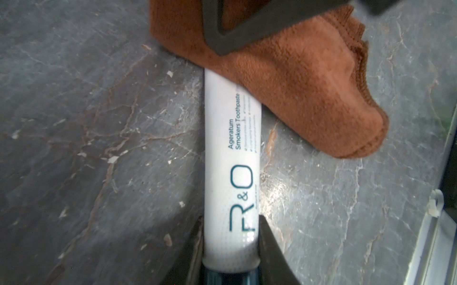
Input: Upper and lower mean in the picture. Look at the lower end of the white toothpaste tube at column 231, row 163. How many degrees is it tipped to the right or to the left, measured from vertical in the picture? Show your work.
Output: Ends: lower column 231, row 273; upper column 232, row 68
Result: 0°
